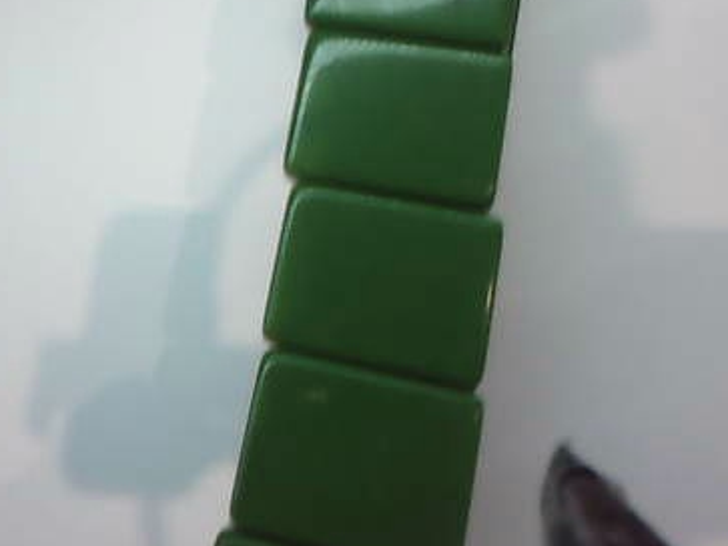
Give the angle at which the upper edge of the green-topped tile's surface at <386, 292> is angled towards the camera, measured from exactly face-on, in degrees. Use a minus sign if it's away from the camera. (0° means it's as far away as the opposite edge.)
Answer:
-3
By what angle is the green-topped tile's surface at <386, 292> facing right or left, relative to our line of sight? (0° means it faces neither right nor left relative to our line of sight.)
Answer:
Left by 1°
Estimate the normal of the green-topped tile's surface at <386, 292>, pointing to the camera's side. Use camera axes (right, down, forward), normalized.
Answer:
x=-0.04, y=-0.08, z=-1.00
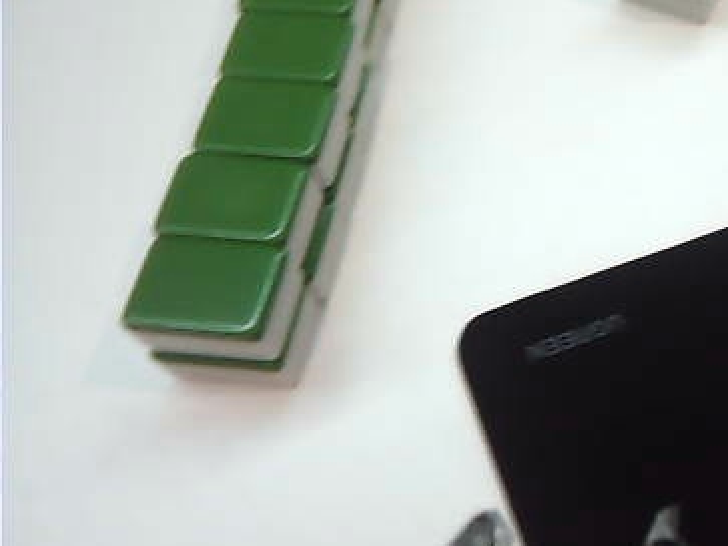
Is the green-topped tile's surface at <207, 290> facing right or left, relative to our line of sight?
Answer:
Left
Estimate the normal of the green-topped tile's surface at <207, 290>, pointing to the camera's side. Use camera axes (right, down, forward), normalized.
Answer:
x=-0.24, y=-0.45, z=-0.86
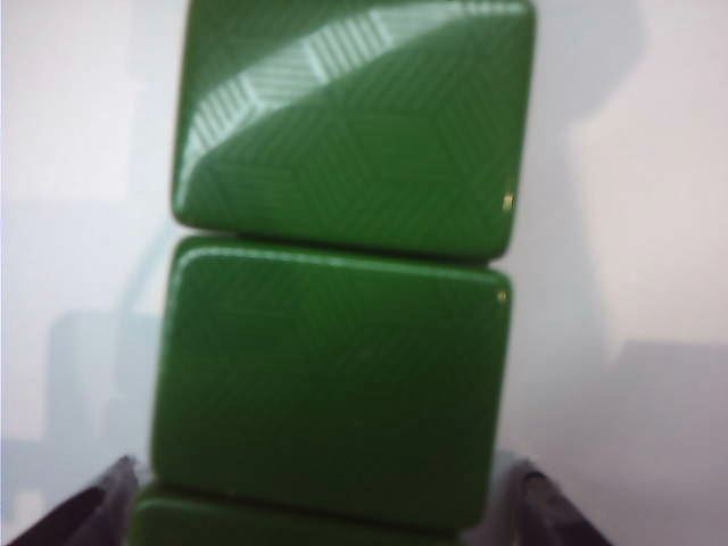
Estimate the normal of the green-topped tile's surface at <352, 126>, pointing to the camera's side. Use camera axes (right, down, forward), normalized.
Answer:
x=-0.11, y=0.02, z=-0.99
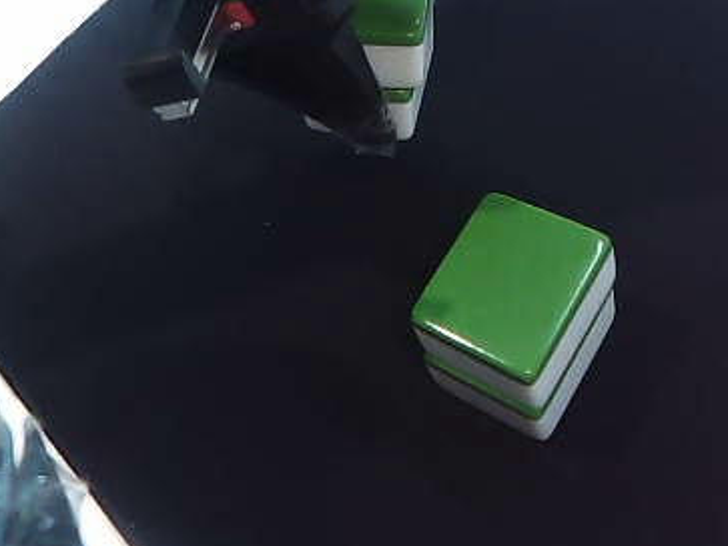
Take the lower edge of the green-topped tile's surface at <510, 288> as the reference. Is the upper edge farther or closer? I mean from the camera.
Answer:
Farther
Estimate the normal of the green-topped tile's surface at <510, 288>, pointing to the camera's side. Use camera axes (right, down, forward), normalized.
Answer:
x=-0.22, y=-0.46, z=-0.86
